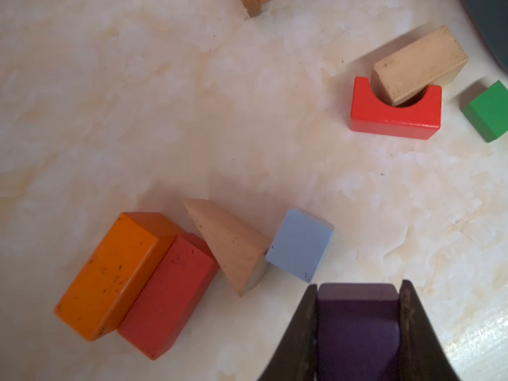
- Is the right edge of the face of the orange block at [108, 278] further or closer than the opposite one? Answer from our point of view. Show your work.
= Normal (right, down, forward): (-0.38, -0.09, -0.92)
Result: Closer
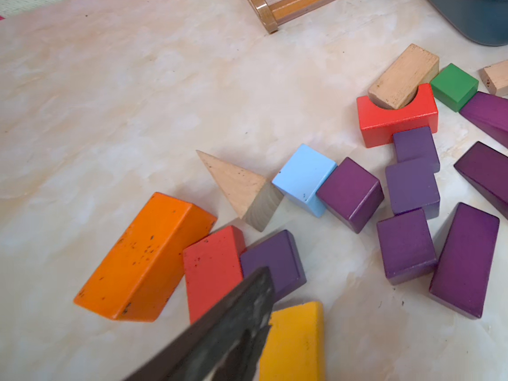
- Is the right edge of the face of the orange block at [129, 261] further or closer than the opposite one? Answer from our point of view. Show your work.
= Normal (right, down, forward): (-0.42, -0.37, -0.83)
Result: Closer
